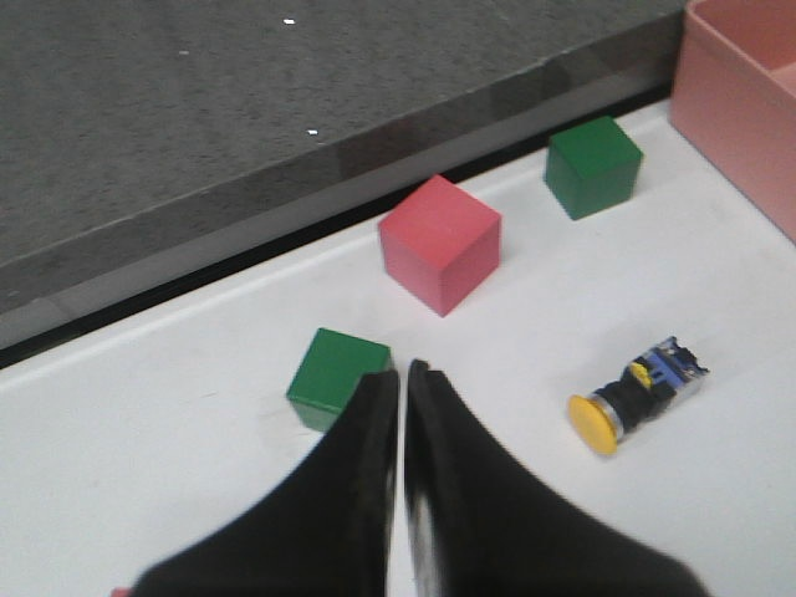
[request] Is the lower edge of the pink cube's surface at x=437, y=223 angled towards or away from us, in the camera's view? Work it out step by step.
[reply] Normal (right, down, forward): (-0.12, -0.53, -0.84)
Result: Towards
